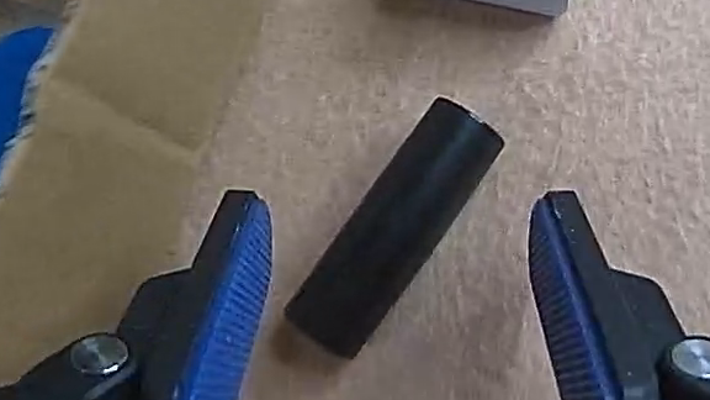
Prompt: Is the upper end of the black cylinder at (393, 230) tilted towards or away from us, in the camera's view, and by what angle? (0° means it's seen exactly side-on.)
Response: towards us by 1°

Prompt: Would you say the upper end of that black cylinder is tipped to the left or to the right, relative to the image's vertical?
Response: to the right

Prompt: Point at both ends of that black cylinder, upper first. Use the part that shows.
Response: (472, 112) and (312, 344)

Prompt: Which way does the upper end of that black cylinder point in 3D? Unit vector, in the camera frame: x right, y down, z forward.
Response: (0.57, -0.82, -0.01)

